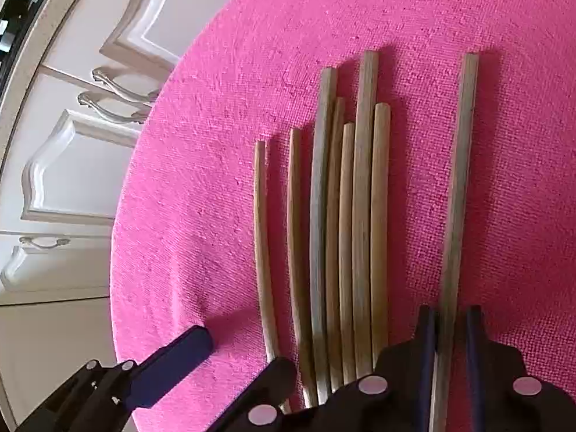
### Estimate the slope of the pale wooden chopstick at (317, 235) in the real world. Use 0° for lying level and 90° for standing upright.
1 deg

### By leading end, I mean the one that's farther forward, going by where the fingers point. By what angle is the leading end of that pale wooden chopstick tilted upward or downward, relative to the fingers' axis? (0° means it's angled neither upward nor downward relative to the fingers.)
74 deg up

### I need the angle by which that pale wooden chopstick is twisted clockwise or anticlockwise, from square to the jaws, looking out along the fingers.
1 deg clockwise

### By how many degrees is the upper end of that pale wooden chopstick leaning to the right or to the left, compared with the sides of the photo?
1 deg right

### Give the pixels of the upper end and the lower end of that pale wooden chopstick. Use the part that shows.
(329, 67) and (324, 403)

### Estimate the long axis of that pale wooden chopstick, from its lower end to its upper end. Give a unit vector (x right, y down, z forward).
x=0.03, y=-1.00, z=0.04

